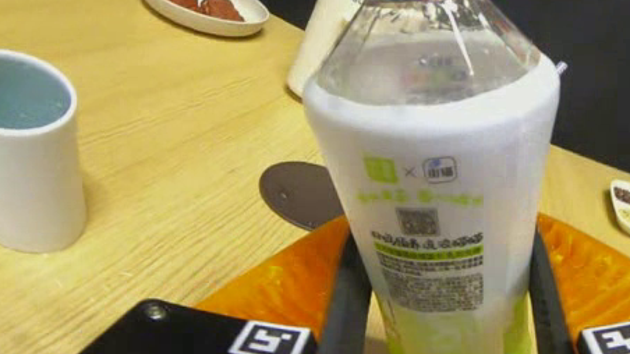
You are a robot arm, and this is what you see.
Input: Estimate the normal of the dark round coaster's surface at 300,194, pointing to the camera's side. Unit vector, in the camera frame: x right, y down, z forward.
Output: (0.28, -0.72, -0.64)
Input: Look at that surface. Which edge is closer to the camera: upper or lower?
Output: Lower
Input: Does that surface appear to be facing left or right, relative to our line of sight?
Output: Right
